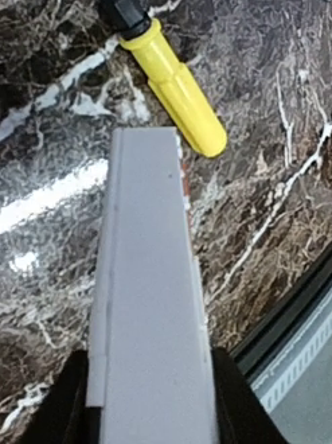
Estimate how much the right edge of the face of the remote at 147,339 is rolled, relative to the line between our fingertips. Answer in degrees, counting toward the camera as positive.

-2

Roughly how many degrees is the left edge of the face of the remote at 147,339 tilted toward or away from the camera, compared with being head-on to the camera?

2 deg toward

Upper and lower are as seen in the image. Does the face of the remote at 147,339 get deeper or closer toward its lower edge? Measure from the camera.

closer

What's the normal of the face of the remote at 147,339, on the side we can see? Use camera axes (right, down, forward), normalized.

x=0.05, y=-0.74, z=-0.67

